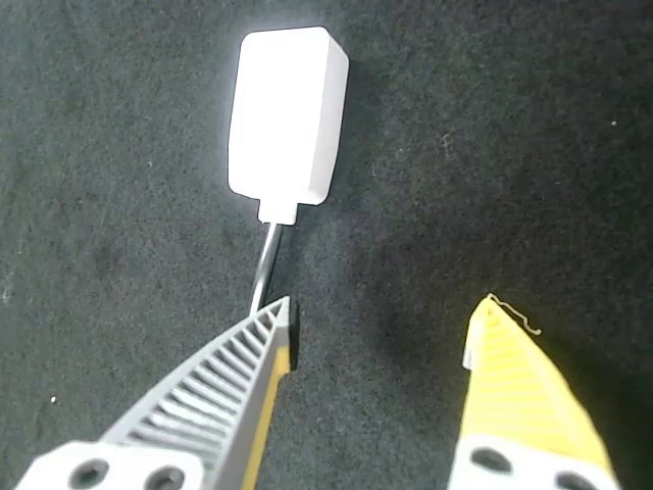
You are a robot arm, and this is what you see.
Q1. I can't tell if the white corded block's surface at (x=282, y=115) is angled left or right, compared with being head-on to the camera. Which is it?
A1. Left.

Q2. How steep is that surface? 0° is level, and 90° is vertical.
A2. 3 degrees.

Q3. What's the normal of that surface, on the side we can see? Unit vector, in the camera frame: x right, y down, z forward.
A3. [-0.38, -0.02, -0.93]

